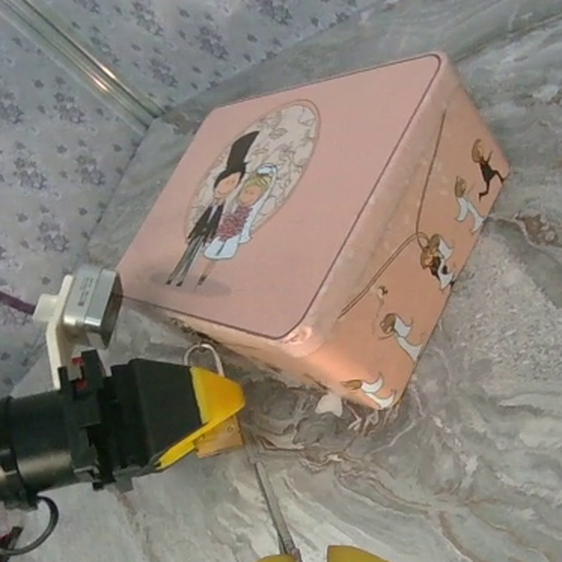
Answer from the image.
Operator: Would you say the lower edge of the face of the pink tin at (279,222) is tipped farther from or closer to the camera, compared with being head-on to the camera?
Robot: closer
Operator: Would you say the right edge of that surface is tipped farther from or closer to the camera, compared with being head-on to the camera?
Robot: closer
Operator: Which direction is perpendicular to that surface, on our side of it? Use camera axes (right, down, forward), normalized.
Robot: [-0.65, -0.52, -0.56]
